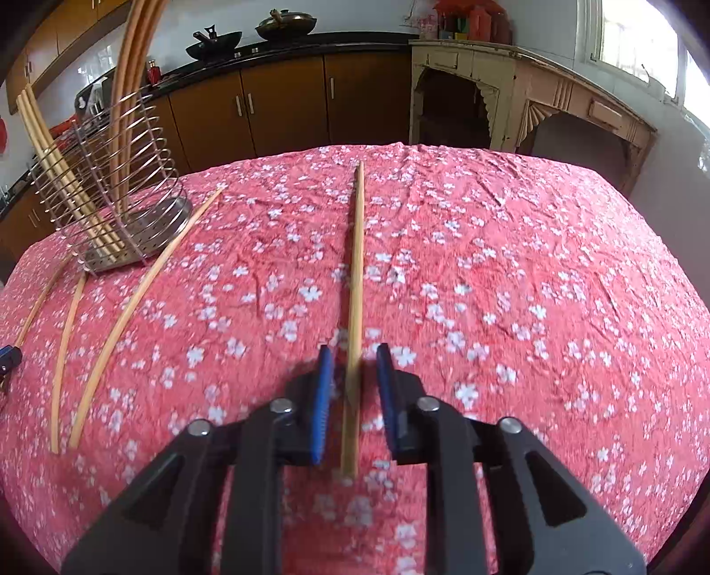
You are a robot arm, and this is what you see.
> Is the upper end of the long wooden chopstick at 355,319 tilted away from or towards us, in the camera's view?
away
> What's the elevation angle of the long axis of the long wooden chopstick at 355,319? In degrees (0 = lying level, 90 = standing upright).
0°
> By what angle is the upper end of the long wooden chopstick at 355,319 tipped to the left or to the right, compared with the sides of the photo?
right by 2°
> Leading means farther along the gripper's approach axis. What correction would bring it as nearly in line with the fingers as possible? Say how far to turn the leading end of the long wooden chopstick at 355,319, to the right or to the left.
turn it left by 2°
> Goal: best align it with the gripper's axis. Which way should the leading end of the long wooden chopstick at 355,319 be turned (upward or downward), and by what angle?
turn it down by 36°
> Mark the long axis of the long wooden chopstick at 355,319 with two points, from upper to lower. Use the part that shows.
361,160 and 348,477
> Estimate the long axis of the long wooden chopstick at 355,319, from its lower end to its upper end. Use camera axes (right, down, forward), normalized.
x=0.03, y=-0.77, z=0.64
